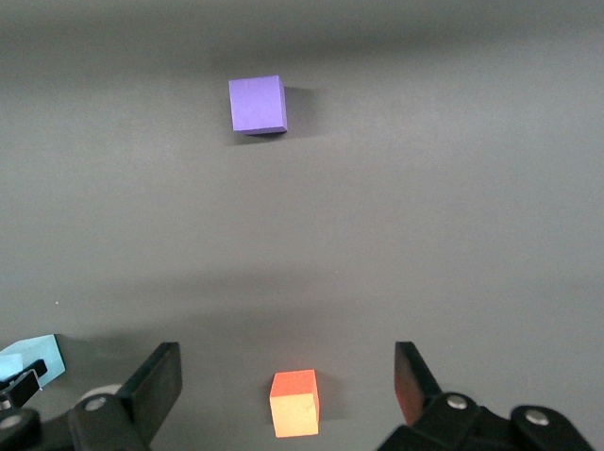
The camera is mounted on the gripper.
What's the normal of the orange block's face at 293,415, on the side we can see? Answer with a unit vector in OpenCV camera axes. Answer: [-0.03, 0.17, -0.99]
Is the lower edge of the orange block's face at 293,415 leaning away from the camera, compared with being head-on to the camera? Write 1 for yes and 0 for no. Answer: 1
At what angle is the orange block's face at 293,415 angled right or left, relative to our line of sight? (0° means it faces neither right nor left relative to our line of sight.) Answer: left by 4°
